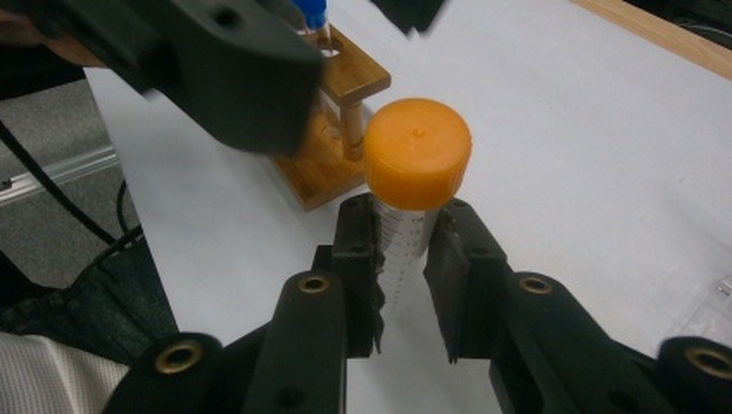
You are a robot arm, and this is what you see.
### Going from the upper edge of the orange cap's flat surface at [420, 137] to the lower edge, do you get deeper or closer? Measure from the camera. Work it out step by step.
Normal (right, down, forward): [-0.03, -0.49, -0.87]
Result: closer

